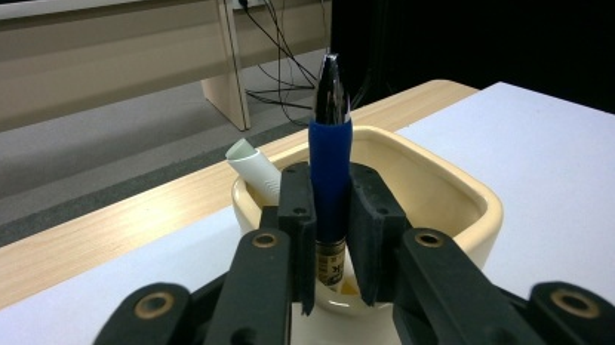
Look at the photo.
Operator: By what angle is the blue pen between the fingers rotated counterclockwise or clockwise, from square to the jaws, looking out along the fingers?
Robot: 2 degrees CCW
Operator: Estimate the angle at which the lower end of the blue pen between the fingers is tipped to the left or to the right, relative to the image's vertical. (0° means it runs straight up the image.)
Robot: 1 degree right
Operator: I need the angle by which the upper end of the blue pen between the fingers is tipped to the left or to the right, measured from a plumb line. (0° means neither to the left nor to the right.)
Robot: 1 degree left
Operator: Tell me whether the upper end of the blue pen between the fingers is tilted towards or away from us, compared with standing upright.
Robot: away
